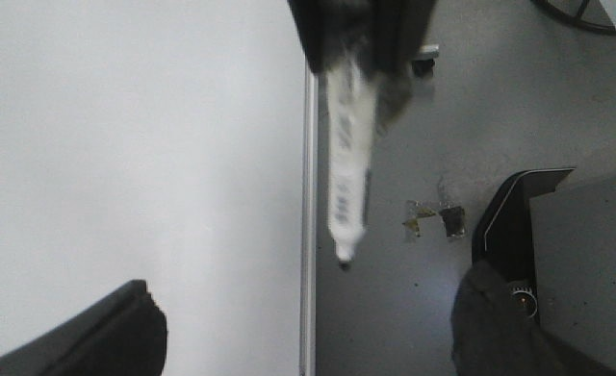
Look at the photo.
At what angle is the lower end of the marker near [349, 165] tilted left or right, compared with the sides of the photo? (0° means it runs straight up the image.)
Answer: Left by 4°
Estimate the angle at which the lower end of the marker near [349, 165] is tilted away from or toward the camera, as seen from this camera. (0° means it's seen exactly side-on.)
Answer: Away from the camera by 35°
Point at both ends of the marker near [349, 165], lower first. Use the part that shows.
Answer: [343, 267] and [356, 57]
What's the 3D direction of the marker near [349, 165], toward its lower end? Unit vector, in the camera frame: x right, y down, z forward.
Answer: x=0.00, y=0.81, z=0.59
